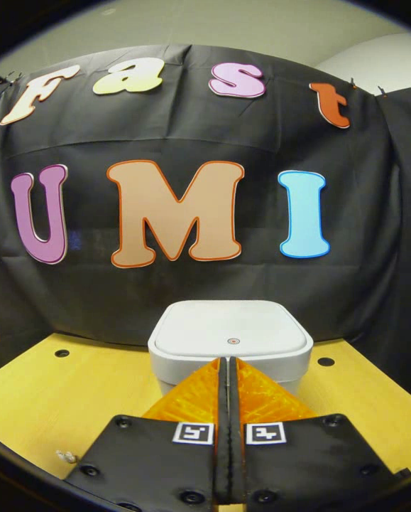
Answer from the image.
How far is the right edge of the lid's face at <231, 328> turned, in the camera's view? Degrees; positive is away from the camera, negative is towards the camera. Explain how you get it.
Normal (right, down, forward): (-0.01, -0.99, -0.13)
Result: 2
